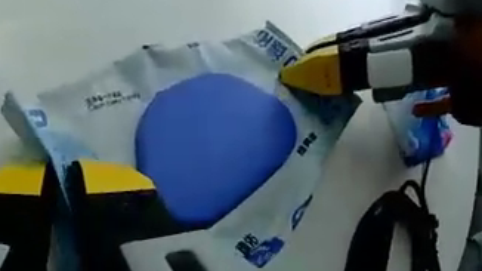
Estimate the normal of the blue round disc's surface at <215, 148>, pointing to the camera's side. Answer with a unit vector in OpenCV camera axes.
[0.54, -0.46, -0.71]
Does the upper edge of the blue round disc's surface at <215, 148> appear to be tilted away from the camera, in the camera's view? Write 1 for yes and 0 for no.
1
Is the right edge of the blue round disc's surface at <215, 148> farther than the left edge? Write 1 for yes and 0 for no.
1
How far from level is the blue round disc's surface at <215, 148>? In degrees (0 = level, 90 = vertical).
4°
